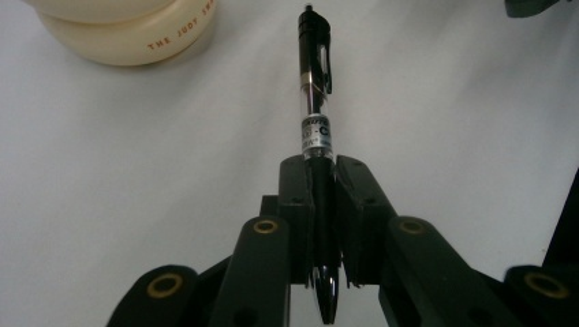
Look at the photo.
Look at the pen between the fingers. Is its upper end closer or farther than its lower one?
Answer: farther
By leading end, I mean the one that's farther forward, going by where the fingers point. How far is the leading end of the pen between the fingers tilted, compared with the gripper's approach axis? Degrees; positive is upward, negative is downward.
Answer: 51
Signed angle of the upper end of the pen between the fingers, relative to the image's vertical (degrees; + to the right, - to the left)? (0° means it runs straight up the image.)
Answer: -3
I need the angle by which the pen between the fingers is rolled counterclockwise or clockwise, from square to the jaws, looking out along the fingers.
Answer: 1° CCW
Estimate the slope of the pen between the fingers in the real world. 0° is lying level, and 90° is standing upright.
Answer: 2°
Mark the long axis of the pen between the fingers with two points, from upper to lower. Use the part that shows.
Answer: [310, 5] and [327, 323]
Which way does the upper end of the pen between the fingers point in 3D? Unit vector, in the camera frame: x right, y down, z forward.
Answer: (-0.01, -0.93, 0.36)
